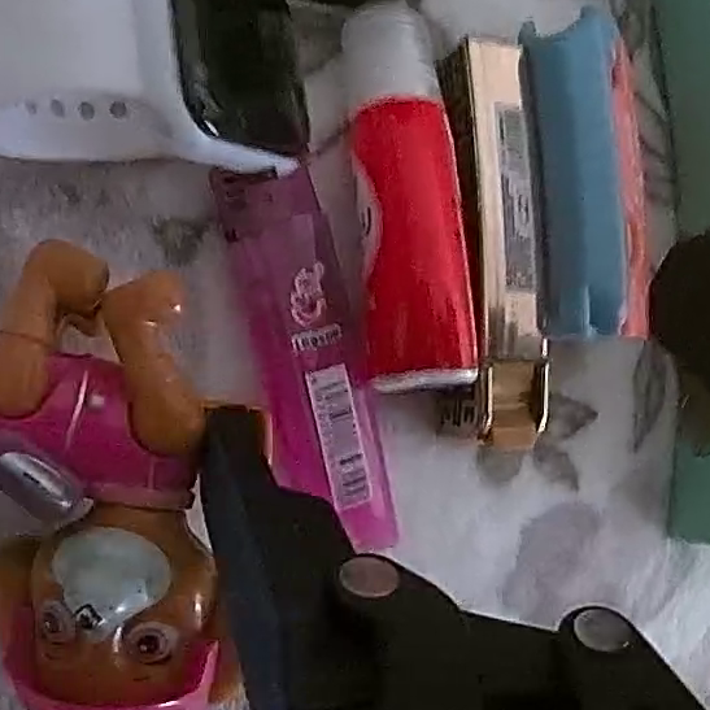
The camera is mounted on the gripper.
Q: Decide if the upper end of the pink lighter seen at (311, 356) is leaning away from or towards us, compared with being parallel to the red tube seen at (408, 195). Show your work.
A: Ends: upper (247, 159); lower (365, 555)
Axis, lower to upper (right, down, forward): x=-0.30, y=-0.95, z=-0.09
Other ends: upper (379, 3); lower (425, 389)
Other axis, lower to upper: x=-0.06, y=-0.99, z=0.10
Result: towards
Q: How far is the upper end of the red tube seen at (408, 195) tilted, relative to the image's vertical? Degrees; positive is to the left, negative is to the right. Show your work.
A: Ends: upper (379, 3); lower (425, 389)
Result: 7
